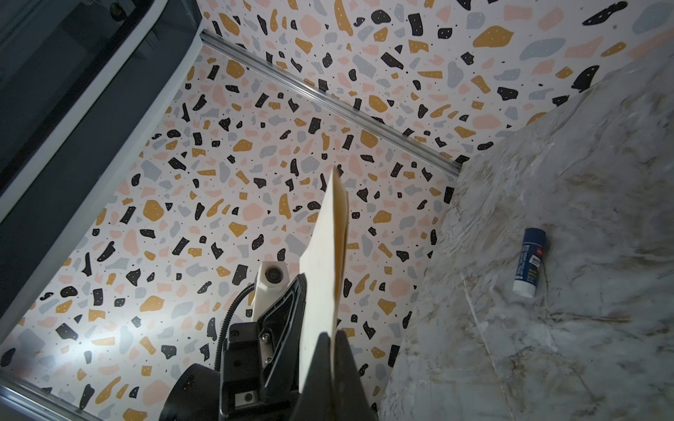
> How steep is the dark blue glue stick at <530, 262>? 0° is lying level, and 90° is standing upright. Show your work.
Ends: lower <523, 296>; upper <536, 228>
Axis, upper to lower (right, down, forward): [-0.42, 0.87, -0.27]
Up: [-0.89, -0.45, -0.03]
Result: 0 deg.
